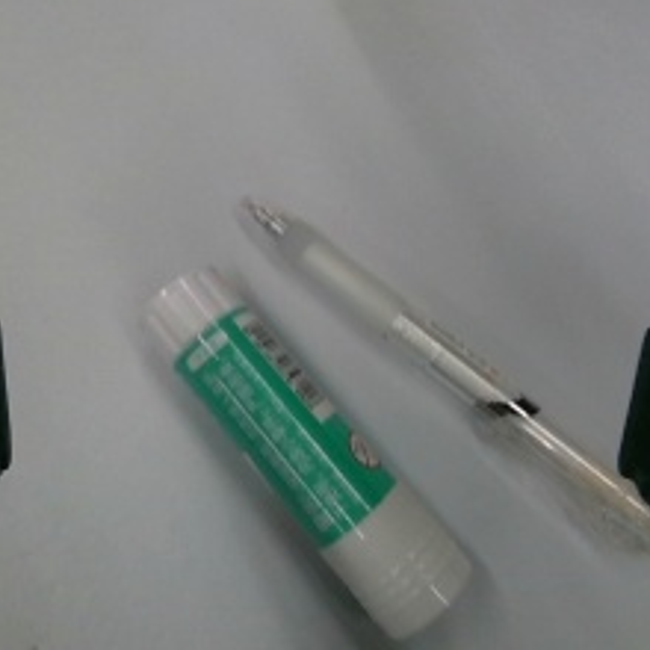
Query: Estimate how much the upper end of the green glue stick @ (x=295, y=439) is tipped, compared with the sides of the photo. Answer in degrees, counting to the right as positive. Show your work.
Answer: Ends: upper (x=168, y=285); lower (x=440, y=614)
Result: -40
